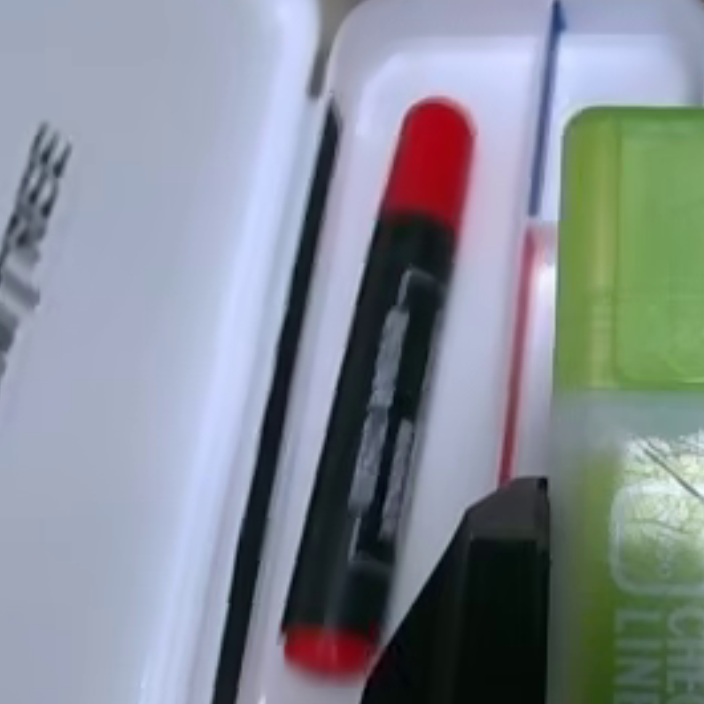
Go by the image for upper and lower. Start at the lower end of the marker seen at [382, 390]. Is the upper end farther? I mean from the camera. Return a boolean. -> True
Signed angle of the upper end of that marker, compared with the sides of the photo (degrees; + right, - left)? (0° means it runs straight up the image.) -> 11
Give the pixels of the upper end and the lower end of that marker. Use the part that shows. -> [441, 99] and [324, 674]
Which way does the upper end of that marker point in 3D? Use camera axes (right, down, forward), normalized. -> [0.20, -0.89, 0.42]
